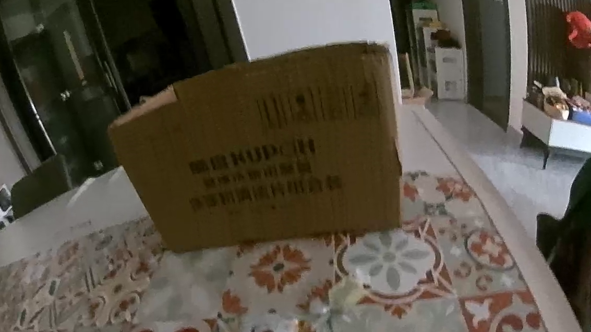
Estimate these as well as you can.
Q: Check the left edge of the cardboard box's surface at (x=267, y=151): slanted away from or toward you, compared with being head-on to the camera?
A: Away.
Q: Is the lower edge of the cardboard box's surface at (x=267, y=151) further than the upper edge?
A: Yep.
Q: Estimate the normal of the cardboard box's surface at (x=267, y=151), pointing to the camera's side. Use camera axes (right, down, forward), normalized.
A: (-0.12, 0.47, -0.88)
